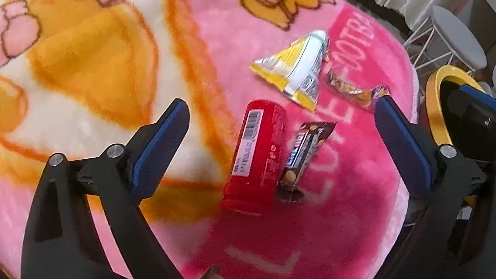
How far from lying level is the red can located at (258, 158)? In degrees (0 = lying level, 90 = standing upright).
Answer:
5°
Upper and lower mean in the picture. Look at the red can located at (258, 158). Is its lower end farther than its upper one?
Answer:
no
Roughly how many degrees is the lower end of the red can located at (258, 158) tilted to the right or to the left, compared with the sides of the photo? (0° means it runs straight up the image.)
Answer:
left by 9°
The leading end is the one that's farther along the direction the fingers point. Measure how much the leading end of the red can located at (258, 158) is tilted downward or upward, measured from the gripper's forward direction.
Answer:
up by 20°
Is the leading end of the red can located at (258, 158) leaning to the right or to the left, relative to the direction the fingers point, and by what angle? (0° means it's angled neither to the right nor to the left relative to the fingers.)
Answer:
right by 6°
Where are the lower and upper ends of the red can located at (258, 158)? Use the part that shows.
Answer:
(248, 214) and (267, 100)
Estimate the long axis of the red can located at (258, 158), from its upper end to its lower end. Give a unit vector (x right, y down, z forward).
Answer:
x=-0.18, y=0.86, z=-0.48
